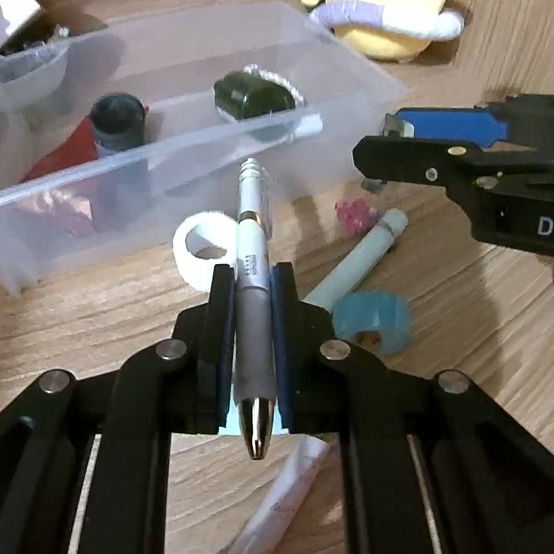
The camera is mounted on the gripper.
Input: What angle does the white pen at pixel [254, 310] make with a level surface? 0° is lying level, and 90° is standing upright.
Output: 11 degrees
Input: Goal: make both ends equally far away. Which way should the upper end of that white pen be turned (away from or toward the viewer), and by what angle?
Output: turn it toward the viewer by 44 degrees
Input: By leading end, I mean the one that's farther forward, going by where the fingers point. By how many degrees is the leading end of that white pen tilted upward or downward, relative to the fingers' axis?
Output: up by 18 degrees
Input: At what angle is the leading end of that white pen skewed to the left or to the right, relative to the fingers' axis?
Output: 0 degrees
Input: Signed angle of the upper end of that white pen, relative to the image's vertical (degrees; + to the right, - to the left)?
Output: -1
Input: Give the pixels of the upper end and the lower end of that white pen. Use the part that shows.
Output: [251, 158] and [257, 459]
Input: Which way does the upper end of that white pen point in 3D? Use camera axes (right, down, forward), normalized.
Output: x=-0.06, y=-0.75, z=0.66
